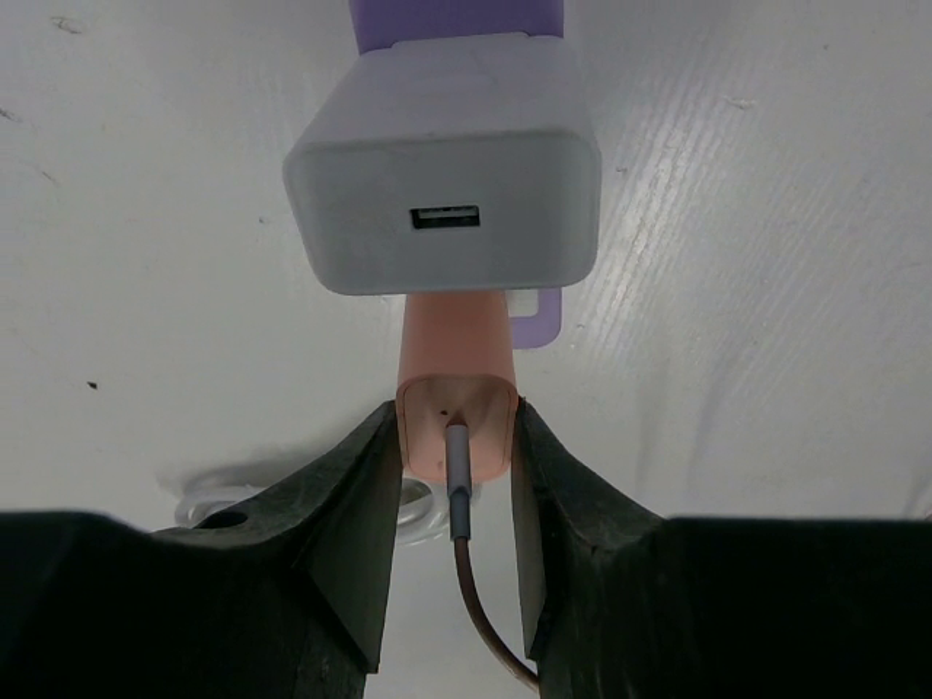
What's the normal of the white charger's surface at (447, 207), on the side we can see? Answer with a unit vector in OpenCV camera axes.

x=-0.07, y=0.65, z=-0.76

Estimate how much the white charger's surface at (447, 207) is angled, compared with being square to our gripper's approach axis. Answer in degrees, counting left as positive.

3

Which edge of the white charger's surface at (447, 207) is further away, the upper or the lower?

the lower edge

